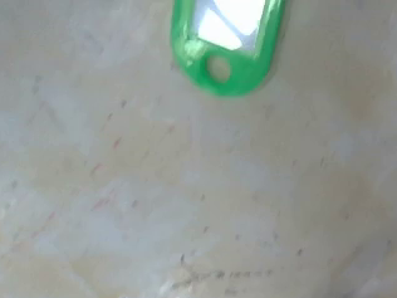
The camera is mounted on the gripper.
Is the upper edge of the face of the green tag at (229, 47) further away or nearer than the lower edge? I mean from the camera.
nearer

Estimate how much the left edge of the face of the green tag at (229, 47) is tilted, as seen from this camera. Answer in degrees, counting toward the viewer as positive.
-10

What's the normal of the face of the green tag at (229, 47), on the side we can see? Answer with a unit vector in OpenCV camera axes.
(-0.22, 0.44, -0.87)

